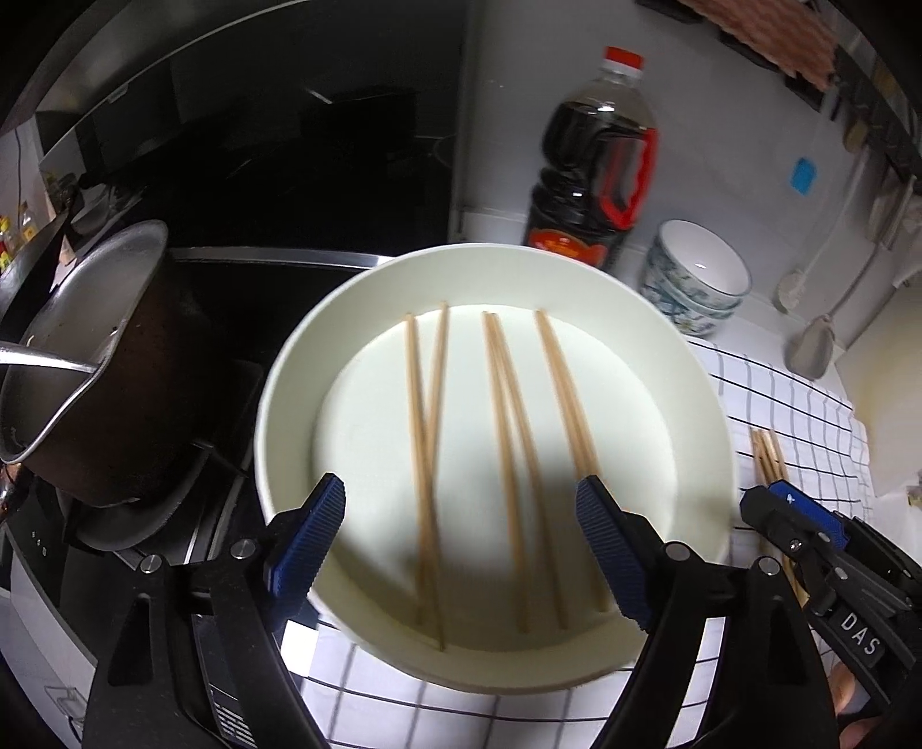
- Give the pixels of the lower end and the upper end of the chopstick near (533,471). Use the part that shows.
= (563,629) and (494,312)
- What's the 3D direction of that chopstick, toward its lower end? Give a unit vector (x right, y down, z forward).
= [0.13, 0.83, -0.55]
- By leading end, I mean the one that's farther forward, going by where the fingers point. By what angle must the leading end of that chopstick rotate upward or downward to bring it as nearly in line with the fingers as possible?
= Turn it 43° down.
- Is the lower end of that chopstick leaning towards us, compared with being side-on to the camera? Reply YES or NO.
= YES
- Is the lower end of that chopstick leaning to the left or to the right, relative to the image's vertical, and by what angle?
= 12° right.
